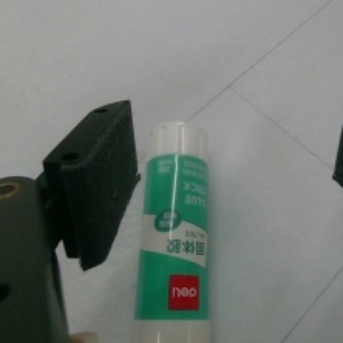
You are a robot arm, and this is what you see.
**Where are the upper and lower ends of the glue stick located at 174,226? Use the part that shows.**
180,122 and 167,342

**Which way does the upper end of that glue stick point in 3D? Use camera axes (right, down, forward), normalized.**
[0.06, -0.92, 0.38]

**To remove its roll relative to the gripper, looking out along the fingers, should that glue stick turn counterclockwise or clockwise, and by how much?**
Turn it 1 deg counterclockwise.

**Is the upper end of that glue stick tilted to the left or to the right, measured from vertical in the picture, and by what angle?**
3 deg to the right.

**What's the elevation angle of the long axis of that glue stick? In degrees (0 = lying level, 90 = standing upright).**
0 deg.

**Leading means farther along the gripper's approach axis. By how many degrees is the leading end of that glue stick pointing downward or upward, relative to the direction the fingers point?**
47 deg upward.

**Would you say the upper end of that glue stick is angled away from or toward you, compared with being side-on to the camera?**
Away from me.

